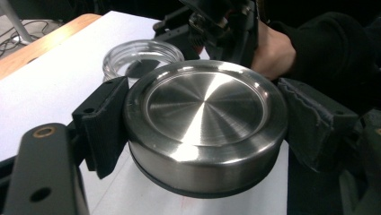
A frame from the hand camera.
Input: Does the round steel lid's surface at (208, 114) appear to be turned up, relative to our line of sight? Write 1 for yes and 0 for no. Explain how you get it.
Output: Normal (right, down, forward): (-0.01, -0.65, -0.76)
Result: 1
